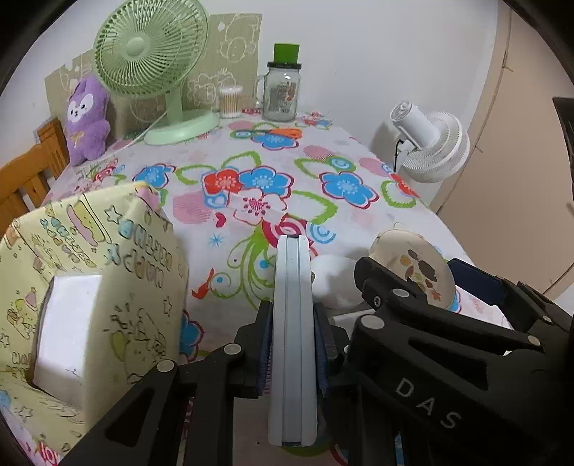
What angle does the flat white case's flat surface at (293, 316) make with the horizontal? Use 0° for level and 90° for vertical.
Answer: 11°.
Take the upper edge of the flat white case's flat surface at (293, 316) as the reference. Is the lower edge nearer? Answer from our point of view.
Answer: Yes.
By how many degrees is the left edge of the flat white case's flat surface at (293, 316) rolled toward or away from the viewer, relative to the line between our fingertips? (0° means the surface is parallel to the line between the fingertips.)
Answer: 4° away from the viewer.
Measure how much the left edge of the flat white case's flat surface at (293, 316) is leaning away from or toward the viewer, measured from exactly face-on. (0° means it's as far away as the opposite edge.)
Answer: 3° away from the viewer.
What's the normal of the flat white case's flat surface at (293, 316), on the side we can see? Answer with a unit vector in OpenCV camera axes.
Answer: x=-0.07, y=-0.75, z=-0.66
